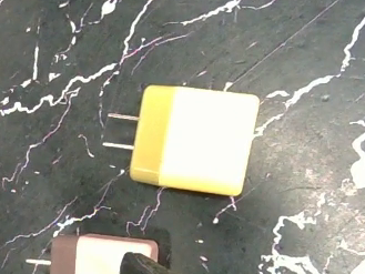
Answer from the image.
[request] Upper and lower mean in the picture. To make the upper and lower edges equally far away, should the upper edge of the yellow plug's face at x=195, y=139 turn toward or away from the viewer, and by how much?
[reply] turn it toward the viewer by 7 degrees
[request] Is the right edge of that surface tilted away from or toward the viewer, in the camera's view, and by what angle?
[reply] toward the viewer by 2 degrees
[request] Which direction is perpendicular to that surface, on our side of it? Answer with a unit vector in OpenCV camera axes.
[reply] (-0.06, -0.12, -0.99)
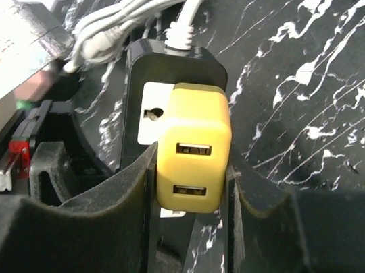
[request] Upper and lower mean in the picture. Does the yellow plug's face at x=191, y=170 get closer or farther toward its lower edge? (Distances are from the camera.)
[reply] farther
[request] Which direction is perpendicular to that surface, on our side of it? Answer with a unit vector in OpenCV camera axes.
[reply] (-0.05, 0.37, -0.93)
